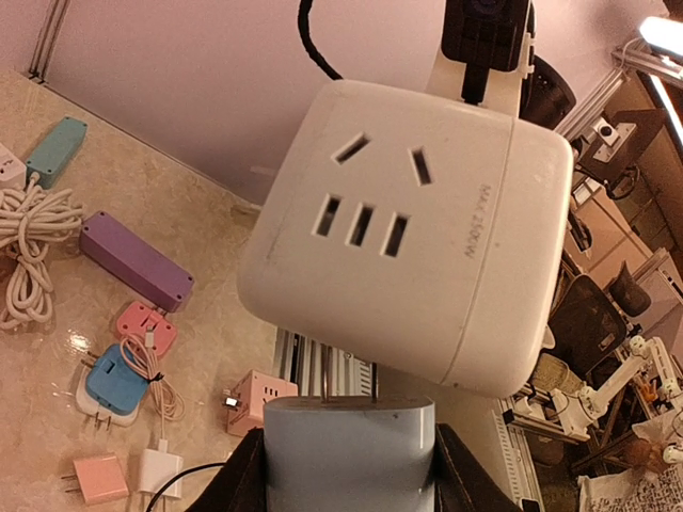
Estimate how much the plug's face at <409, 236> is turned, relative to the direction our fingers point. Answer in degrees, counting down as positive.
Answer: -41
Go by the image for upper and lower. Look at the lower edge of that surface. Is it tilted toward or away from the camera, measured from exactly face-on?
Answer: Toward
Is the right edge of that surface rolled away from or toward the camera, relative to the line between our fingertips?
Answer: Toward
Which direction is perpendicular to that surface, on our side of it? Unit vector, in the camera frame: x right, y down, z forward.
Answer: [-0.17, -0.24, -0.95]
